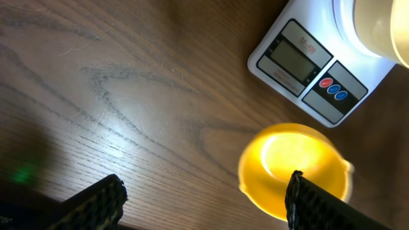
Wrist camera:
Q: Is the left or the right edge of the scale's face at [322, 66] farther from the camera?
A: the right edge
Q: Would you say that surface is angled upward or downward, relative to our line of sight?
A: downward
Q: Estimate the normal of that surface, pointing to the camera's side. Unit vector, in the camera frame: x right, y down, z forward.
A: (0.15, 0.45, -0.88)
